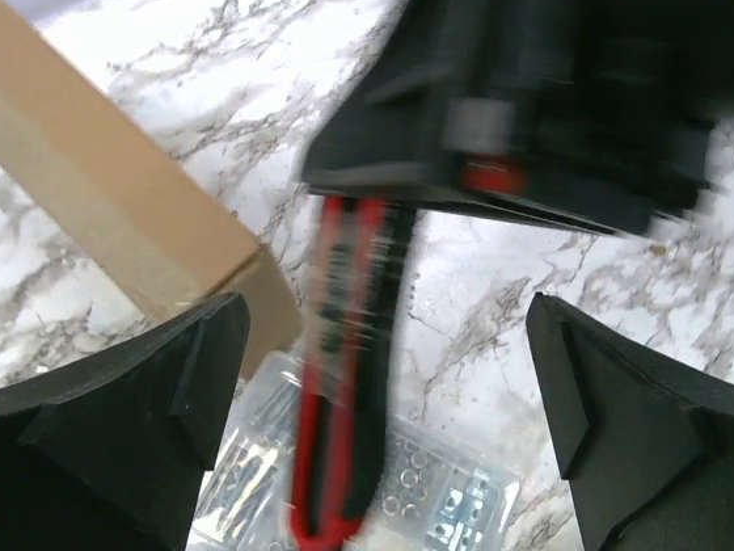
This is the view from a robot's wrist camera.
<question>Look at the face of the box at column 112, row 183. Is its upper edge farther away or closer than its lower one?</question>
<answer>farther away</answer>
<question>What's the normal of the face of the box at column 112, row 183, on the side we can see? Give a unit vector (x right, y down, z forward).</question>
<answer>(0.03, -0.33, -0.94)</answer>
